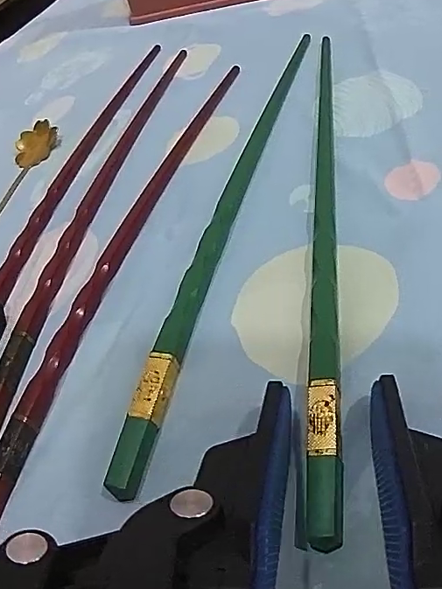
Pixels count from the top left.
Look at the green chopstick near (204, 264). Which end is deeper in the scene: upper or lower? upper
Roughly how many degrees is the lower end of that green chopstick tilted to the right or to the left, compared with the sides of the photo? 22 degrees left
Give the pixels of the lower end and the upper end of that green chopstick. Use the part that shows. (117, 499) and (307, 34)
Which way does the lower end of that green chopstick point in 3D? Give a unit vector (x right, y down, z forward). x=-0.28, y=0.76, z=-0.59
